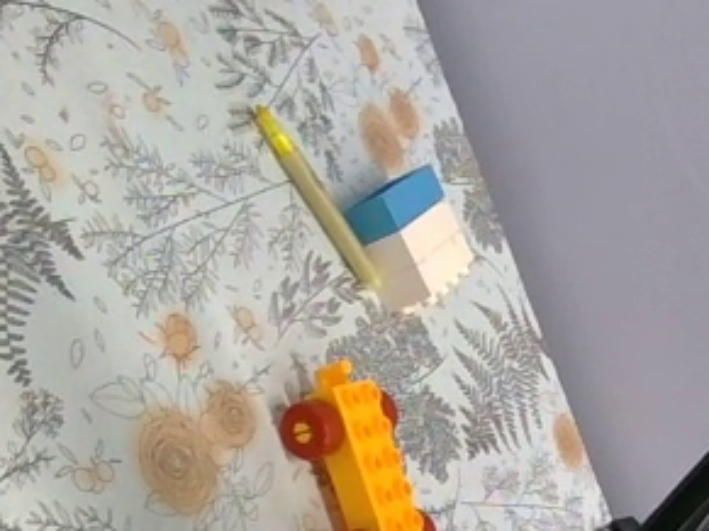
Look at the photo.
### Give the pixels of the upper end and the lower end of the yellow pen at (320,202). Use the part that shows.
(257,104) and (378,294)

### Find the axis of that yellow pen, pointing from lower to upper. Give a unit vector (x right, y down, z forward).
[-0.53, -0.82, -0.21]

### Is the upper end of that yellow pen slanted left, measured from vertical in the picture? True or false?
true

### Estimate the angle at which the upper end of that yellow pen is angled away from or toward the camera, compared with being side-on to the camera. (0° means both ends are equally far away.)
toward by 9°

